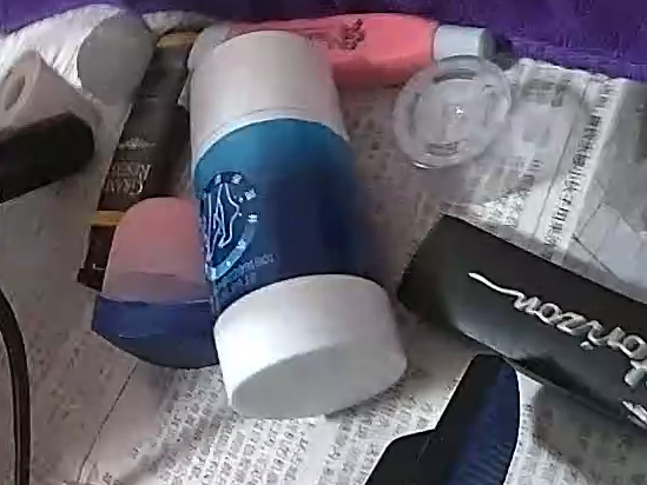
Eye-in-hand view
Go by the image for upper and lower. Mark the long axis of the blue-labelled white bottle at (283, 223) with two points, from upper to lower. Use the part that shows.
(271, 30) and (314, 415)
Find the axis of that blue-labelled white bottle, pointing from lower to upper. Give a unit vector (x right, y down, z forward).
x=-0.13, y=-0.87, z=0.47
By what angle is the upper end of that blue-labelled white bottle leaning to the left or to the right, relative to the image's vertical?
To the left by 6°
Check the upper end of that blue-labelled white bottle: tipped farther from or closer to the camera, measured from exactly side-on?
Farther from the camera
